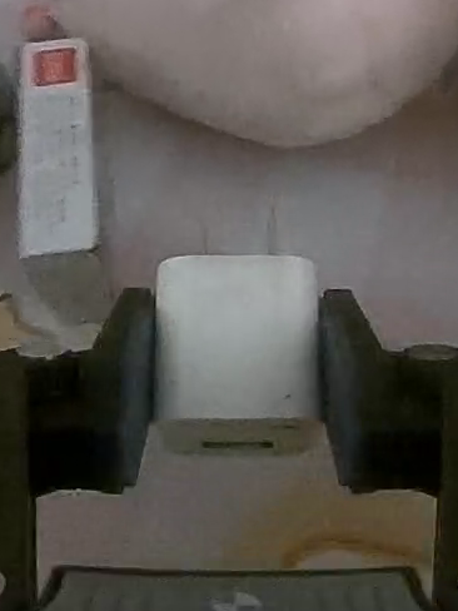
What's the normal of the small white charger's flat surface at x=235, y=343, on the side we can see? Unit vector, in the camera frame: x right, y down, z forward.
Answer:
[0.00, -0.41, -0.91]
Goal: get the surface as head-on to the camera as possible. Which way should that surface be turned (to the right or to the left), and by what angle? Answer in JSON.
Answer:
{"turn": "none", "degrees": 0}
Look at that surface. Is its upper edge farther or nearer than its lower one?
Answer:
farther
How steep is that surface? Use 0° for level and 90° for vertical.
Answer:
4°
